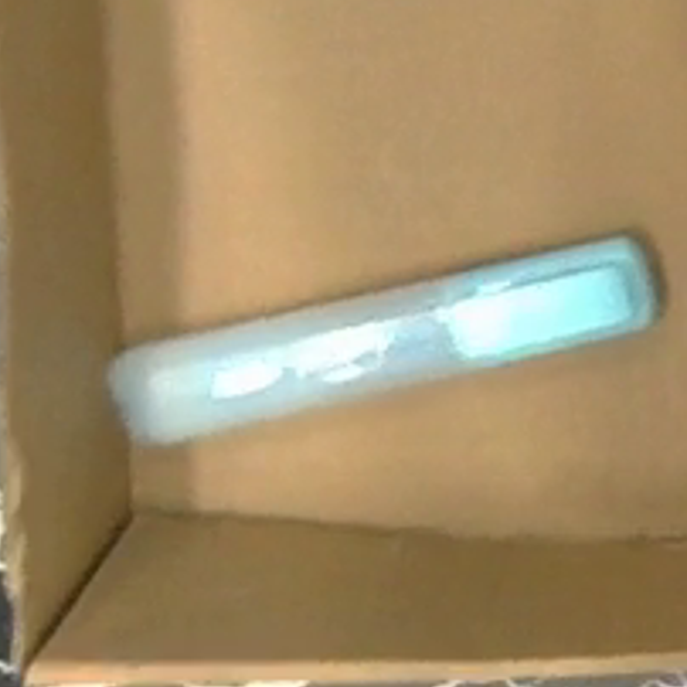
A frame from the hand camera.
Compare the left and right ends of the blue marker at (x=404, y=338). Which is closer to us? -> right
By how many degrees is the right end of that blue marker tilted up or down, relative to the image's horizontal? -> up by 13°
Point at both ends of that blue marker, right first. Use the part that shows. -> (x=653, y=281) and (x=115, y=403)
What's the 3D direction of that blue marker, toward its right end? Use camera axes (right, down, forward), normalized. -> (0.94, -0.24, -0.25)
